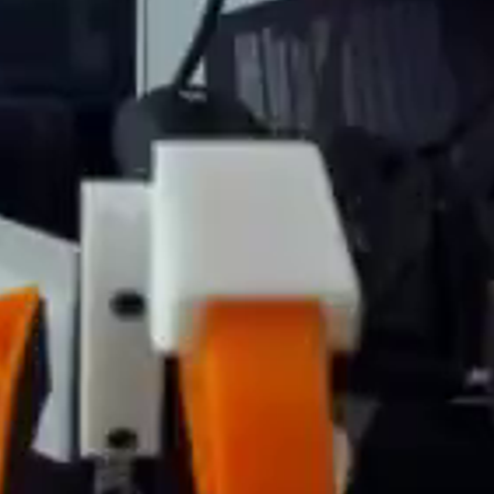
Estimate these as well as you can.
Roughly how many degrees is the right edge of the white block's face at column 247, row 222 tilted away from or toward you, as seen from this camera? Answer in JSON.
{"direction": "away", "degrees": 3}
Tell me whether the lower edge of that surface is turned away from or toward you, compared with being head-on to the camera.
toward
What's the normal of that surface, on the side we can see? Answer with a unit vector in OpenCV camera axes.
[0.03, -0.83, -0.56]
